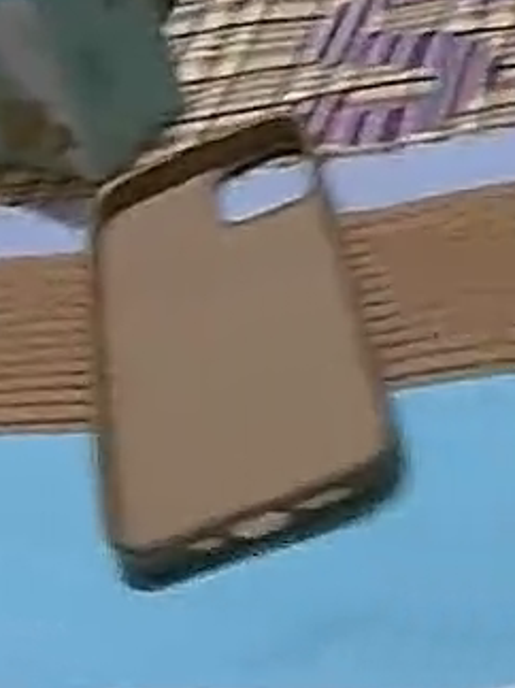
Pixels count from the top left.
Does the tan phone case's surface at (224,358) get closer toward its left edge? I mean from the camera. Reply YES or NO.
NO
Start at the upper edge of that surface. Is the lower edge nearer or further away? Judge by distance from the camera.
nearer
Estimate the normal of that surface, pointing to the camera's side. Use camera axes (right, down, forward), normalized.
[-0.35, -0.71, -0.61]
